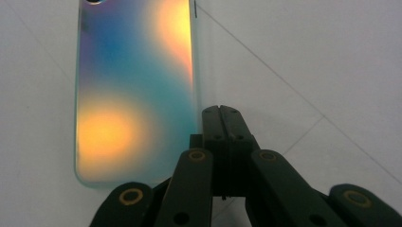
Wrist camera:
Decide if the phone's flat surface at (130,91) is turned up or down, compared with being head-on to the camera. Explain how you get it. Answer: Normal (right, down, forward): [-0.16, -0.11, -0.98]
Result: up
